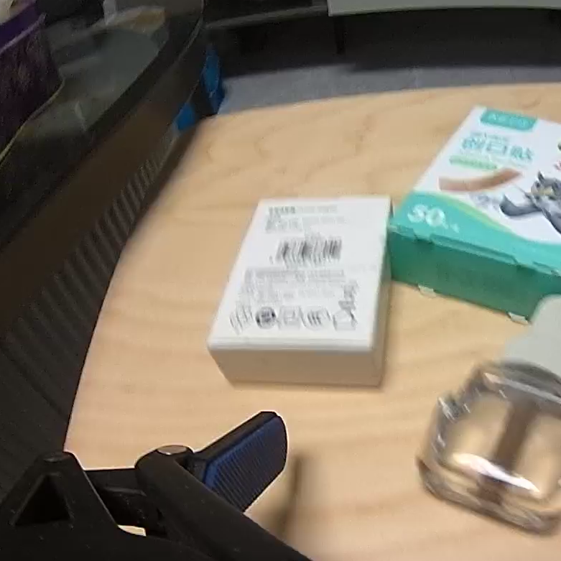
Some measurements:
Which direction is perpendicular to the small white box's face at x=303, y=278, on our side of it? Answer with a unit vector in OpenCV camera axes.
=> (-0.25, -0.67, -0.70)
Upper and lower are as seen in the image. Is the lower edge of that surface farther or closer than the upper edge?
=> Closer.
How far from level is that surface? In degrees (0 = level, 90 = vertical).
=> 1 degree.
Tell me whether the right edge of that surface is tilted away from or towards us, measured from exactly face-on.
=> Towards.
